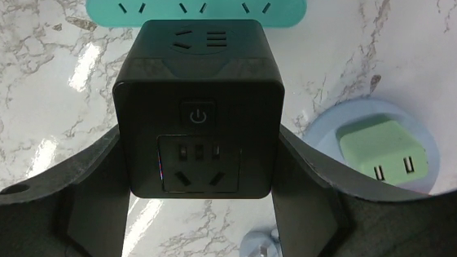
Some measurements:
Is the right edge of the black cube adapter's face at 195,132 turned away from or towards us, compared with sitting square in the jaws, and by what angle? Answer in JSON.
{"direction": "towards", "degrees": 1}
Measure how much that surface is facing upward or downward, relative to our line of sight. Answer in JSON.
{"direction": "down", "degrees": 39}
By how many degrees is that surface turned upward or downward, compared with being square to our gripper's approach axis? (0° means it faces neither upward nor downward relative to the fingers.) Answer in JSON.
{"direction": "up", "degrees": 19}
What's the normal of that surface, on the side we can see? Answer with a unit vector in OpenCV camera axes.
[0.06, 0.62, -0.78]
